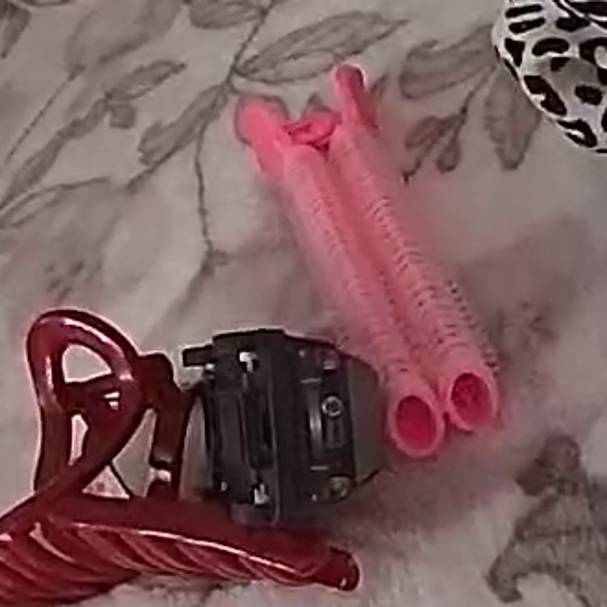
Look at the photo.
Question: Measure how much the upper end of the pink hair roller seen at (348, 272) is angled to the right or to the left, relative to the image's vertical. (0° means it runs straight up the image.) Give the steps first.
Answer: Ends: upper (263, 93); lower (435, 450)
Result: 26° left

